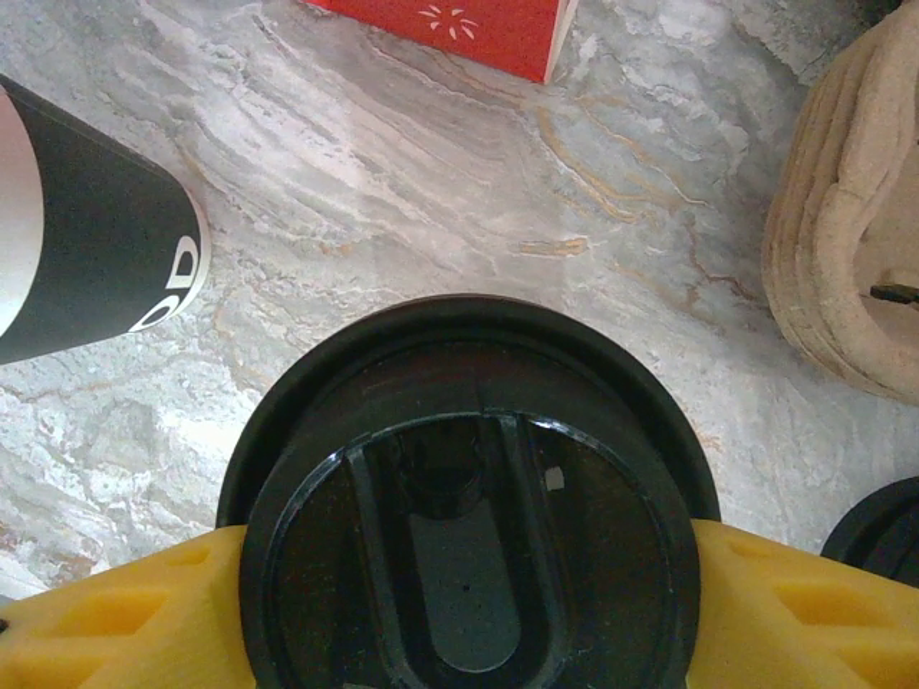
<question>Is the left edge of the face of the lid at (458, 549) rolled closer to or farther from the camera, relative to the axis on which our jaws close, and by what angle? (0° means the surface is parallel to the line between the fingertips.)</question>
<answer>closer to the camera by 1 deg</answer>
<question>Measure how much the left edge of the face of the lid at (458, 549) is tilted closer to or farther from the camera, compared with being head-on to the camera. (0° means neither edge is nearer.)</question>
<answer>0 deg</answer>
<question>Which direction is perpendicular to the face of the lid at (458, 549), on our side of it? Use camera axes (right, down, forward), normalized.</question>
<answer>[0.01, 0.06, -1.00]</answer>
